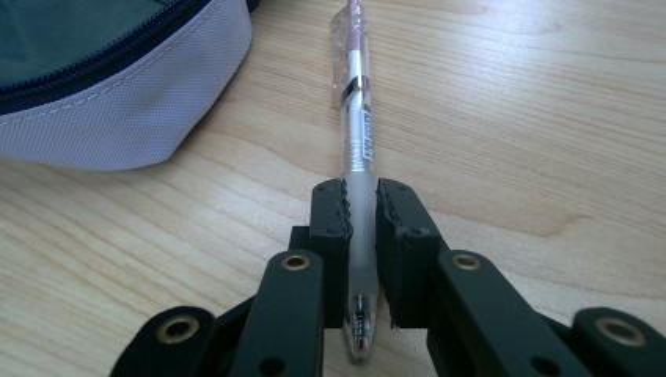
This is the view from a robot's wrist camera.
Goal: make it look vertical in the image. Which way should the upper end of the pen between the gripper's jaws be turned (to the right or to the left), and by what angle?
turn it to the right by 3 degrees
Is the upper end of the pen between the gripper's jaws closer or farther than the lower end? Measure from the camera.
farther
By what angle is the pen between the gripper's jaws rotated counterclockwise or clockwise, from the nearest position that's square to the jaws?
counterclockwise by 2 degrees
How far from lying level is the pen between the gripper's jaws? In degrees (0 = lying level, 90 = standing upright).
3 degrees
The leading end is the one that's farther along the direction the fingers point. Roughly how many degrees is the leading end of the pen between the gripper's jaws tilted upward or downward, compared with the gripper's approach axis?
upward by 48 degrees
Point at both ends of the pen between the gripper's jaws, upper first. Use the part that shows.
(x=348, y=0) and (x=367, y=357)
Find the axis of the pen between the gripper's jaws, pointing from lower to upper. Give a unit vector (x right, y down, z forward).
x=-0.02, y=-0.91, z=0.41
